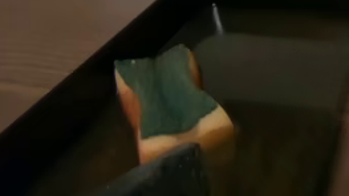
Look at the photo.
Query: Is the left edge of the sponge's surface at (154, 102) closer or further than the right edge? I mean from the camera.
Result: Further
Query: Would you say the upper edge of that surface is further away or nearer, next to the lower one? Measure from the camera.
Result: Further away
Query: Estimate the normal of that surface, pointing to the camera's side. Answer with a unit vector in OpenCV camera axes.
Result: [-0.25, -0.61, -0.75]
